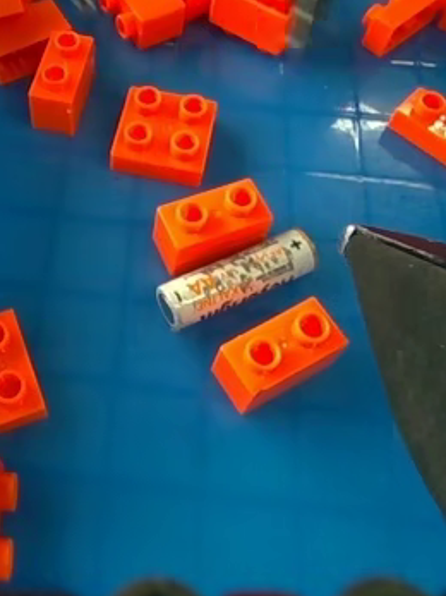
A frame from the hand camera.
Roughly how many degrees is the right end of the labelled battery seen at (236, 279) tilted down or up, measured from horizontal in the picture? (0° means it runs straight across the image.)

up by 23°

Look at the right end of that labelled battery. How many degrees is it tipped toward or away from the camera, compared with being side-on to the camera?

away by 22°

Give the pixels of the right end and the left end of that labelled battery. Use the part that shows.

(314, 246) and (161, 311)

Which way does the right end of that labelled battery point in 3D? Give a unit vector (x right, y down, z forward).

(0.86, -0.38, 0.34)

